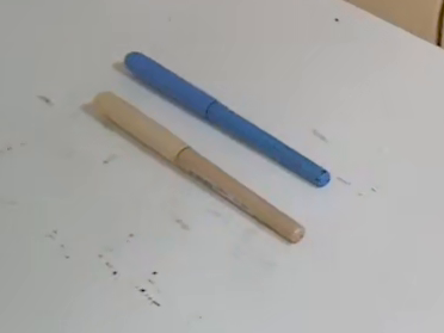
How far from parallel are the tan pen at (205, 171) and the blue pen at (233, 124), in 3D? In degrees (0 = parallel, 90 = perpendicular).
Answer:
4 degrees.
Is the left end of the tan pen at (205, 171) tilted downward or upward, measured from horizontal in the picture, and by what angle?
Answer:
34 degrees up.
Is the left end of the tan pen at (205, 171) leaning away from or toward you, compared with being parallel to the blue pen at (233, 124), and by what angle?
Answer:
3 degrees away.
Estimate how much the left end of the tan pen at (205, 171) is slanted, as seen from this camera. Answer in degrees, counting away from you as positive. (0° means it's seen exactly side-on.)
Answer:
32
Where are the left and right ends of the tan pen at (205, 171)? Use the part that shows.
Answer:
(95, 97) and (301, 237)
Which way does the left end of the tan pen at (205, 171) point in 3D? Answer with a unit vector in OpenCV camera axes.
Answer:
[-0.70, -0.49, 0.52]
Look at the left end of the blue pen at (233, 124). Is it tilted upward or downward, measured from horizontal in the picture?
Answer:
Up.
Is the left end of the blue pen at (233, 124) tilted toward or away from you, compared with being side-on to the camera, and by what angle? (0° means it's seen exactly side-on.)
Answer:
30 degrees away.
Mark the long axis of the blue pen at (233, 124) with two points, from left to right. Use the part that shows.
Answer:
(125, 58) and (328, 182)
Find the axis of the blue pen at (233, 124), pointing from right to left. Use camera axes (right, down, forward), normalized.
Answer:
[-0.75, -0.46, 0.48]
